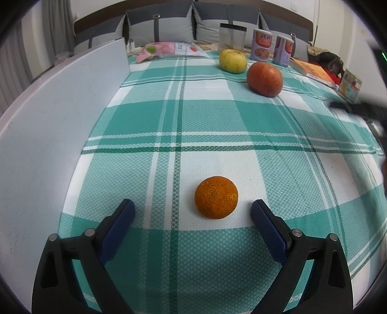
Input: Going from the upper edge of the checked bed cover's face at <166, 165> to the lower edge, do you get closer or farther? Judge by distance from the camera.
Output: closer
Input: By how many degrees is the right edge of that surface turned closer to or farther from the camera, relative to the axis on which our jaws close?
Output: 2 deg closer
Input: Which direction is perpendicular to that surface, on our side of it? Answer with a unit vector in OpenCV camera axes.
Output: [-0.01, -0.62, -0.79]
